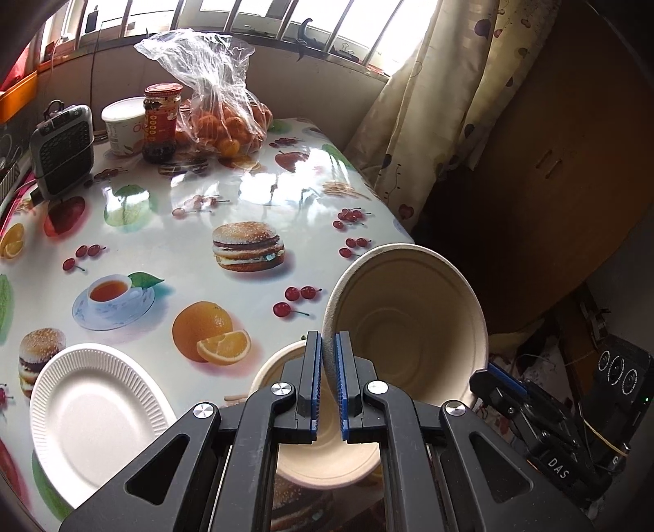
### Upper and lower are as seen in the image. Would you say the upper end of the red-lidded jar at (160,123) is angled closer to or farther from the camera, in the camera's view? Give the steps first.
Ends: upper (164,83); lower (159,163)
Axis, lower to upper (right, down, forward): [0.36, -0.61, -0.71]
Result: Closer

